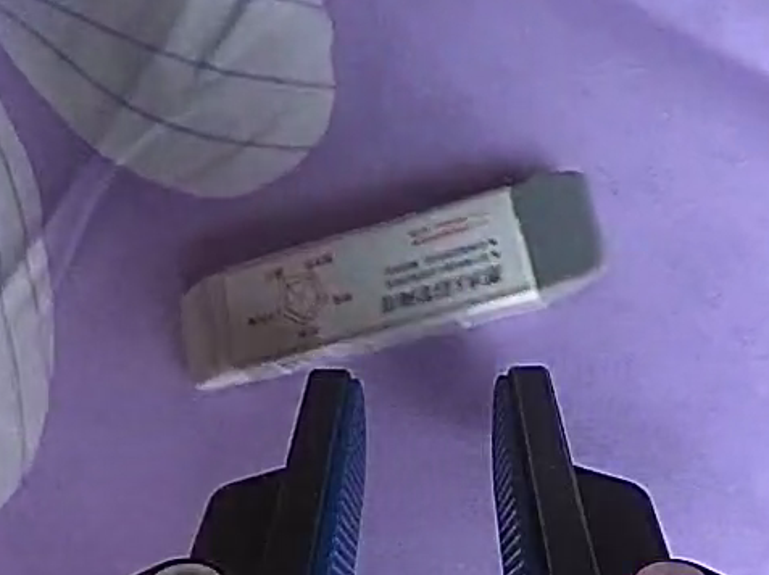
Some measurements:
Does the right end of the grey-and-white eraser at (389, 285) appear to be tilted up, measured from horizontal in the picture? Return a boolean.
true

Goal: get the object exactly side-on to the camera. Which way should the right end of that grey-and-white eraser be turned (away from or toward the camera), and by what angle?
turn it away from the camera by 14°

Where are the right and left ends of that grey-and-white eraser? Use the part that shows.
(600, 225) and (177, 341)

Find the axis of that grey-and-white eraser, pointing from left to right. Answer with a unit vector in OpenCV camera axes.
x=0.94, y=-0.26, z=-0.24

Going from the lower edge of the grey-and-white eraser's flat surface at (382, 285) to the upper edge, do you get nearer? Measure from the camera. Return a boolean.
false

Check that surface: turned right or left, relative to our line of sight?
left

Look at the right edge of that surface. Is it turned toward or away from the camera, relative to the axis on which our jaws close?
toward

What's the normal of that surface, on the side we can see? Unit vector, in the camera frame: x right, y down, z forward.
x=-0.29, y=-0.17, z=-0.94

